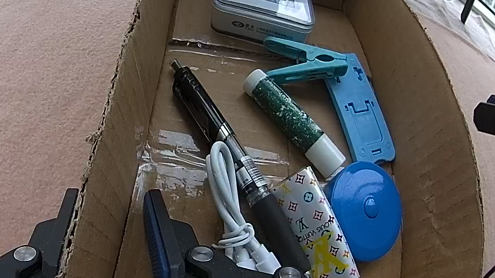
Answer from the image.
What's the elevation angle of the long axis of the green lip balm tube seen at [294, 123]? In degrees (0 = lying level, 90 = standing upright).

1°

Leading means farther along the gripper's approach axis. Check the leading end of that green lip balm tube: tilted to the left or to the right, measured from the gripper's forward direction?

left

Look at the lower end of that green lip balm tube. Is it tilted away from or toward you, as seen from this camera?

toward

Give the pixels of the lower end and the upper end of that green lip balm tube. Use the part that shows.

[336, 173] and [248, 75]

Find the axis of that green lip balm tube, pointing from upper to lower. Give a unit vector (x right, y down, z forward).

[0.65, 0.73, -0.23]

